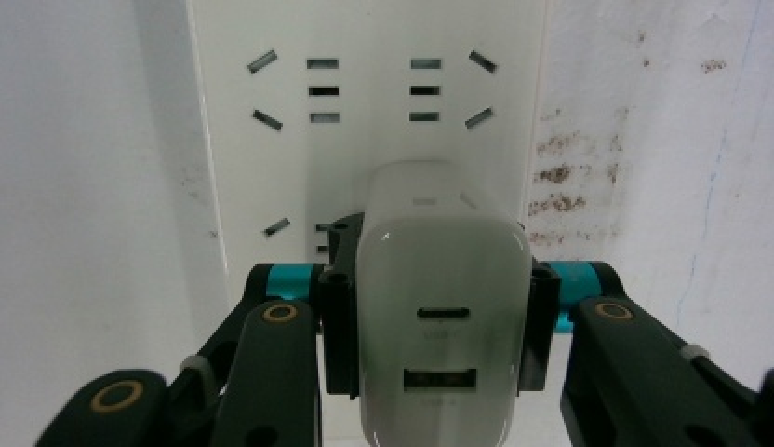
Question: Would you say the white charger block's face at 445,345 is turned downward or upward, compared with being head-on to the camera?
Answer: Downward.

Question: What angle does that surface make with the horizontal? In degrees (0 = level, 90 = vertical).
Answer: 2 degrees.

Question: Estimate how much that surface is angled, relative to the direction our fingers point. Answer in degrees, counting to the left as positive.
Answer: -2

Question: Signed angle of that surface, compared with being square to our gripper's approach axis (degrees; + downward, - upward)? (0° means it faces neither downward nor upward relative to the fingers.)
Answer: -1

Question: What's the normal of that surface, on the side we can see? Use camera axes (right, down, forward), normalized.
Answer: (0.06, 0.29, -0.95)

